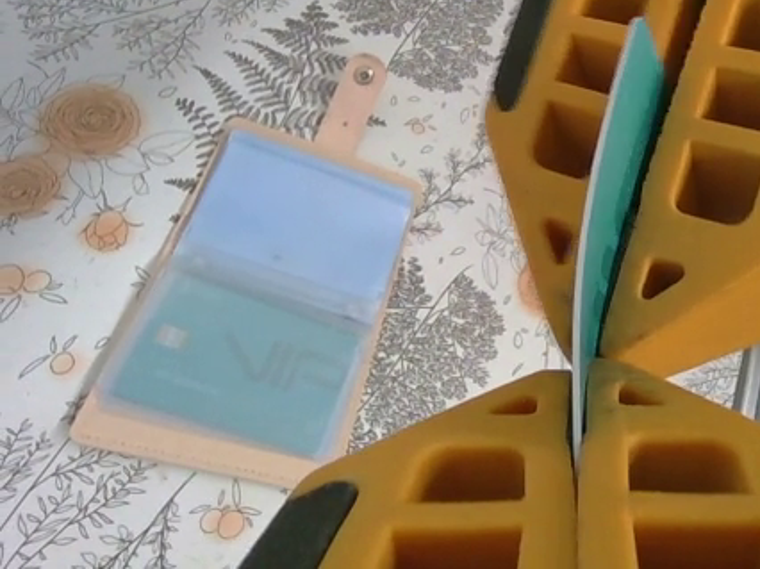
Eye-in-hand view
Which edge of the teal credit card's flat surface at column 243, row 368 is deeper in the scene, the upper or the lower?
The upper edge
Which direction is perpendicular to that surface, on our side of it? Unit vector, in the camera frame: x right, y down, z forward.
x=0.23, y=-0.28, z=-0.93
